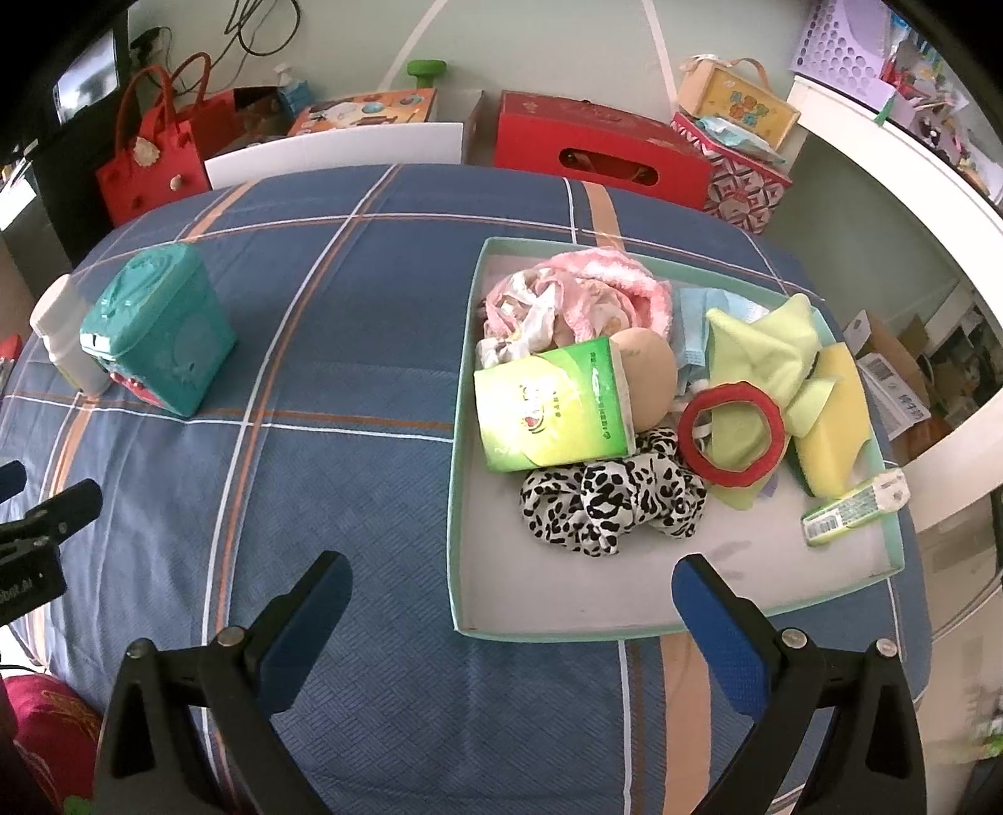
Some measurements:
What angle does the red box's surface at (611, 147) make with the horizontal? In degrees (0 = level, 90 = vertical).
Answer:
68°.
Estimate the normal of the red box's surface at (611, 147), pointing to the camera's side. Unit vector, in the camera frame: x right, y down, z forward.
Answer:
[0.04, 0.58, -0.81]
